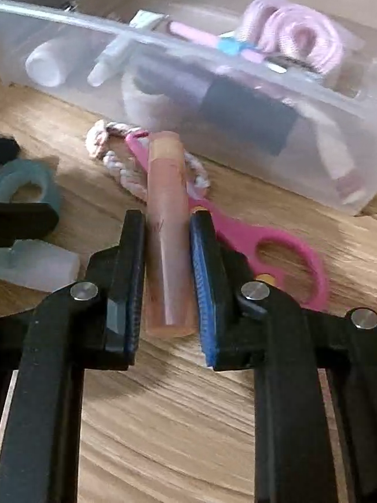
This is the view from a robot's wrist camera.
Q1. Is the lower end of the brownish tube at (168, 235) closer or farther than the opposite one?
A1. Closer

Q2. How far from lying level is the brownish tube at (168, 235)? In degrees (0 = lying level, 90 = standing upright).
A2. 7 deg

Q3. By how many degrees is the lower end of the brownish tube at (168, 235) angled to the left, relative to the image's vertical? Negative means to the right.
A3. 0

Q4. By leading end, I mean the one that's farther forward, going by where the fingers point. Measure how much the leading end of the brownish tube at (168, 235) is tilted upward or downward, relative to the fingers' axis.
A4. 28 deg up

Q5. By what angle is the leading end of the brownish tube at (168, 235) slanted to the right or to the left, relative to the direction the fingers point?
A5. 1 deg right

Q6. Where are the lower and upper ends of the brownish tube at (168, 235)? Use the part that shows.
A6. (167, 337) and (168, 131)

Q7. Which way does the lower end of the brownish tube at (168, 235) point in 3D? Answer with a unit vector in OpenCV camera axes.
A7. (0.03, 0.88, -0.48)

